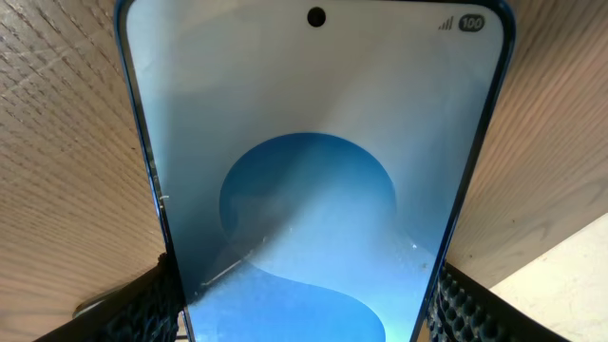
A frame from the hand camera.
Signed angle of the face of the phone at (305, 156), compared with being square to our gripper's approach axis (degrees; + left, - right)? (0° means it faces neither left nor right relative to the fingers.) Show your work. Normal (right, down, forward): (-0.02, 0.43, -0.90)
Fingers: (0.01, -0.44, 0.90)
Result: 0
